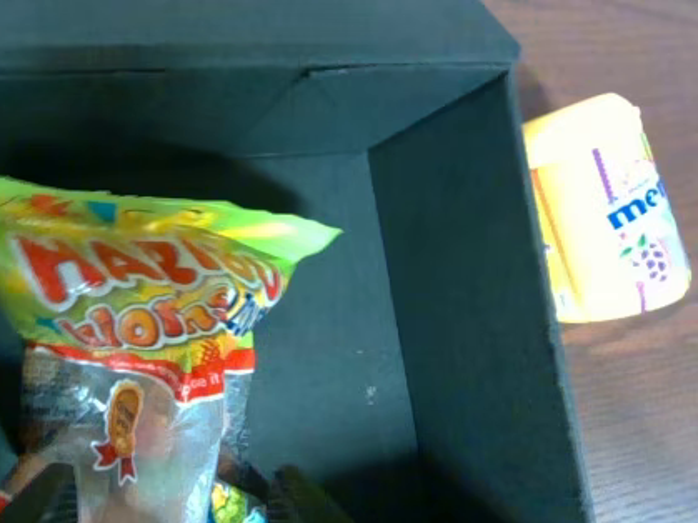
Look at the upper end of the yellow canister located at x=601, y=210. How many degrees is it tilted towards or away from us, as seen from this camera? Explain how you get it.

Ends: upper x=576, y=103; lower x=626, y=317
Axis, lower to upper (right, down, forward): [-0.26, -0.96, -0.09]
Result: towards us by 6°

